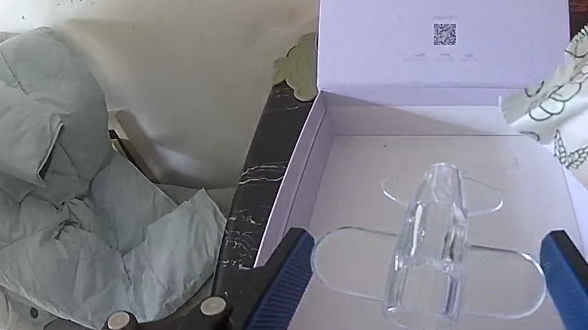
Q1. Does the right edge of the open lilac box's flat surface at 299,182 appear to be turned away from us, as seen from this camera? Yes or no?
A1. yes

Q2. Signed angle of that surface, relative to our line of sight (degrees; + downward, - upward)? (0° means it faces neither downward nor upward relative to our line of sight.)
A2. -1

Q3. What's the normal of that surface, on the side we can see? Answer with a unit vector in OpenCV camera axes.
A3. (0.89, -0.02, -0.45)

